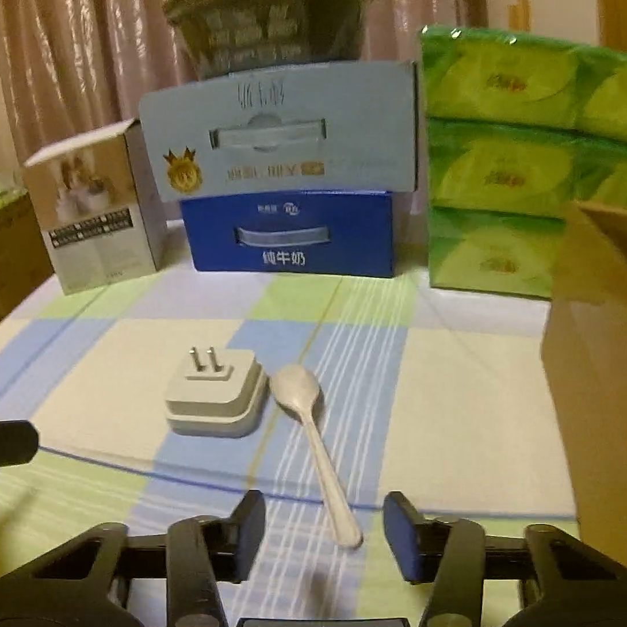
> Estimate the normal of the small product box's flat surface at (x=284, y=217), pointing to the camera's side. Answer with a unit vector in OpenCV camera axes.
(-0.27, 0.49, -0.83)
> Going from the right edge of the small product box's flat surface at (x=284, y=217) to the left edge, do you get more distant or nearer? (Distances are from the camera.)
More distant.
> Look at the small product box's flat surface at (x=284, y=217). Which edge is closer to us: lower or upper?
The upper edge.
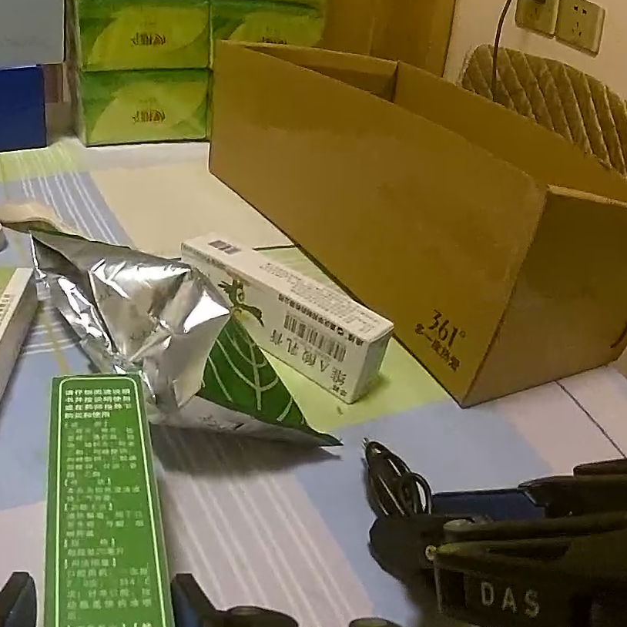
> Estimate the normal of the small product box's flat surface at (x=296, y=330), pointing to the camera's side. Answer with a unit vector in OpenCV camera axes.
(-0.55, 0.29, -0.78)
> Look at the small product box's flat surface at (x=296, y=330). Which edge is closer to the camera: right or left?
The right edge.
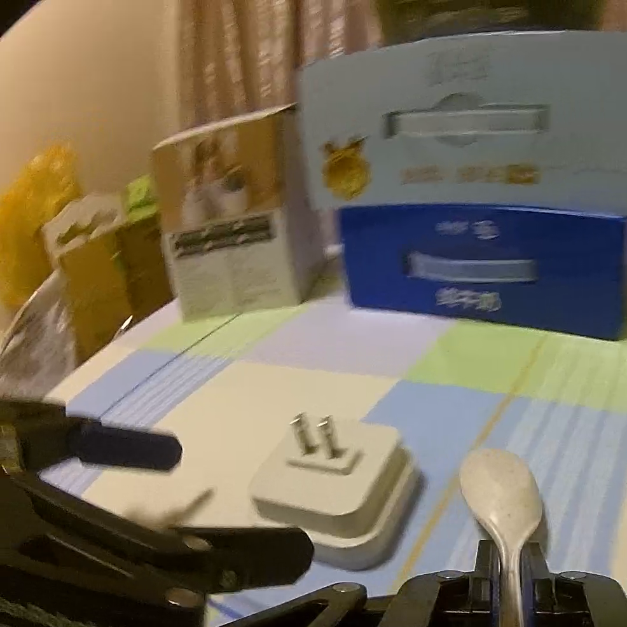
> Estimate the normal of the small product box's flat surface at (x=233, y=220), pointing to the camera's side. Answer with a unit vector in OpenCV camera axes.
(-0.24, 0.39, -0.89)
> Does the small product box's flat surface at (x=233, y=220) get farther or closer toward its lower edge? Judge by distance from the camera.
Farther.
